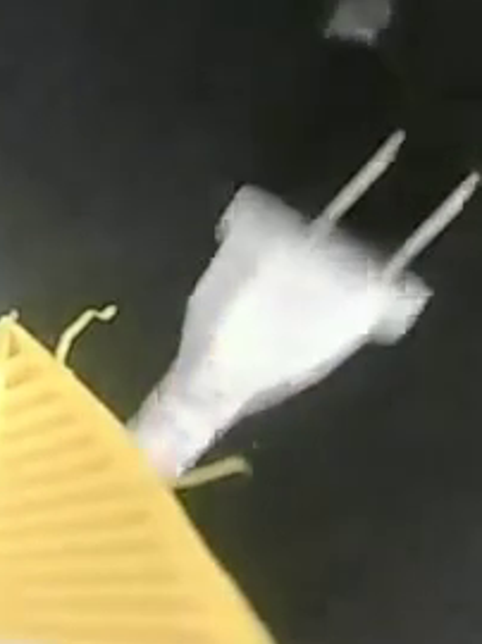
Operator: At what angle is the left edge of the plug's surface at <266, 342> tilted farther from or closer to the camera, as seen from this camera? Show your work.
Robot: Normal (right, down, forward): (0.20, 0.43, -0.88)
Result: 14 degrees closer
